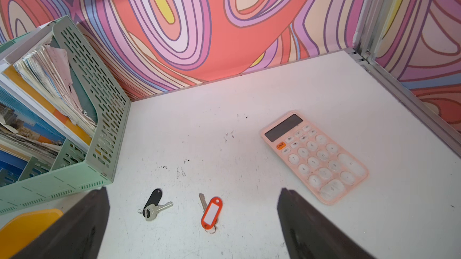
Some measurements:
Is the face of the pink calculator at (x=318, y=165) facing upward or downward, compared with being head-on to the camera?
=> Upward
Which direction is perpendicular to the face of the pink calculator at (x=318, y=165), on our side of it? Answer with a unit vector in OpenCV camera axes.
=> [-0.14, -0.55, -0.82]
